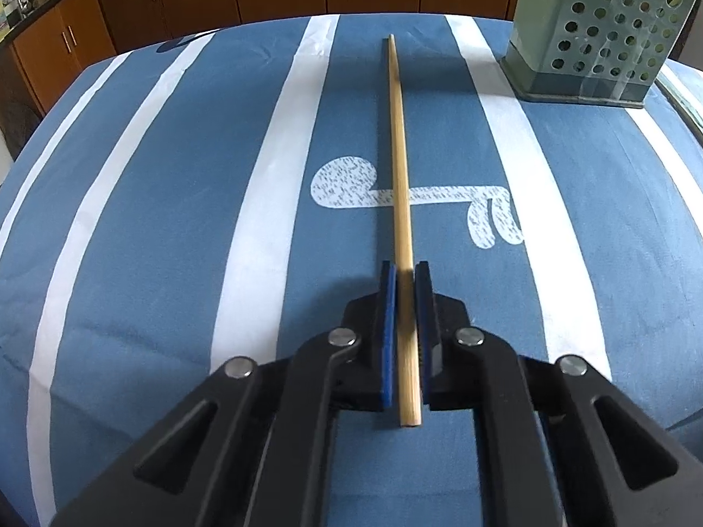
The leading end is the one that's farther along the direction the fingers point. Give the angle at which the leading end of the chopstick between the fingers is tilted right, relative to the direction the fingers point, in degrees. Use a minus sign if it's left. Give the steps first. Ends: upper column 393, row 34; lower column 411, row 426
Axis, lower to upper (right, down, forward): (0.05, -0.89, 0.46)
Fingers: (0.14, -0.46, 0.88)
Result: -3
